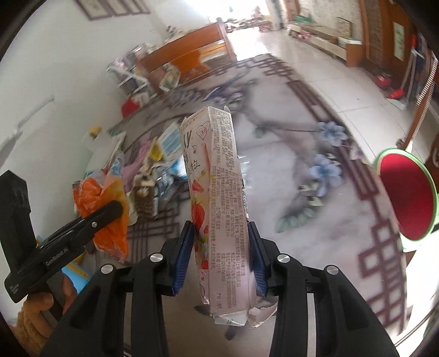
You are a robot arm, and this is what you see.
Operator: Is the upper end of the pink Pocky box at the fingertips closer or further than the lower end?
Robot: further
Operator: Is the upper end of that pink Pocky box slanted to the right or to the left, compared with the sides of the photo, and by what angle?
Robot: left by 8°
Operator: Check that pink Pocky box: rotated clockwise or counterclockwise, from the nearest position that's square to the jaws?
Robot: CCW
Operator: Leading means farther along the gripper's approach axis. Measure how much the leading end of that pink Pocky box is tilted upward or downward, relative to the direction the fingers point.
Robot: up by 57°
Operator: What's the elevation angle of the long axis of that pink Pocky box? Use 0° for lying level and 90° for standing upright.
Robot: 14°
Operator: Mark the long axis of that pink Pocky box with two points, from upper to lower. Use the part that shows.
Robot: (204, 106) and (233, 327)
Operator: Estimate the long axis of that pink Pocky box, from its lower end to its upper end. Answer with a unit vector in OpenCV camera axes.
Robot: x=-0.13, y=-0.93, z=0.34
